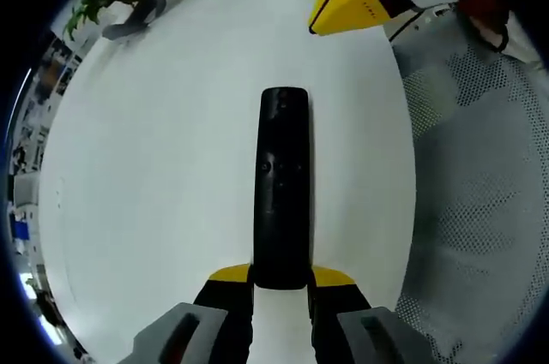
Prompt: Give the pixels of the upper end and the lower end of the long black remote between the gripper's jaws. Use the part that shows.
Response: (x=284, y=87) and (x=279, y=289)

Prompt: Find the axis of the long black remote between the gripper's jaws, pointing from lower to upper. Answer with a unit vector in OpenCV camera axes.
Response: (0.03, -0.99, 0.12)

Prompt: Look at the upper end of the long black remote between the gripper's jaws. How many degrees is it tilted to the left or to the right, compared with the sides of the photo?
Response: To the right by 1°

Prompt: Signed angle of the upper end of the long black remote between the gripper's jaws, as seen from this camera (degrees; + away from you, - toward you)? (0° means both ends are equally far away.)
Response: 7

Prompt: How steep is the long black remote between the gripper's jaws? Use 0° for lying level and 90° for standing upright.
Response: 1°

